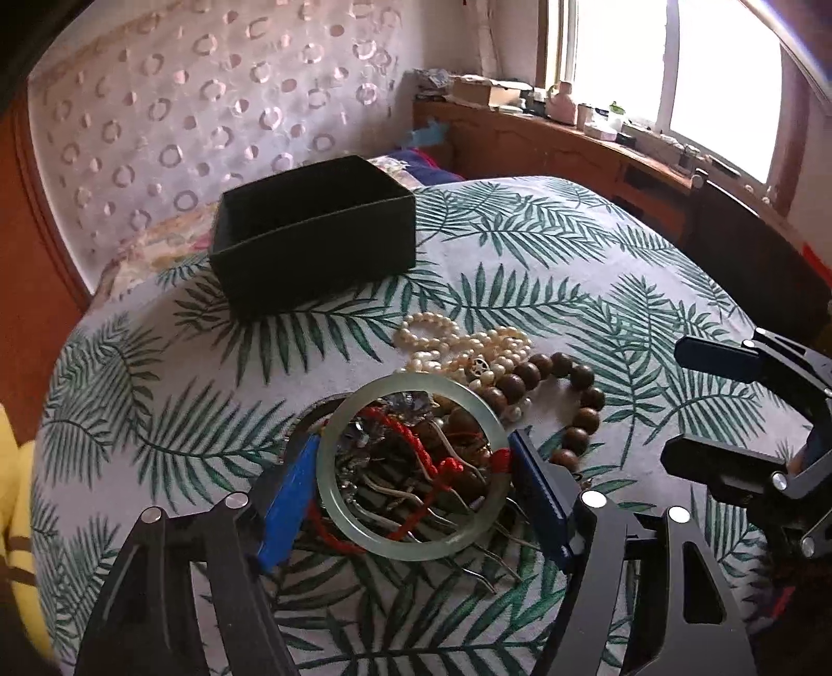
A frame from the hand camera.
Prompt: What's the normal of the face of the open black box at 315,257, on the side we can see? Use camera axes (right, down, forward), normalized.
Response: x=0.43, y=0.68, z=-0.60

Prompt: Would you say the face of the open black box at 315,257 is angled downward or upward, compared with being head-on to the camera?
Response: Down.

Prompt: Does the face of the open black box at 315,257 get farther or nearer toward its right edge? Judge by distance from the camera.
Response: Farther.

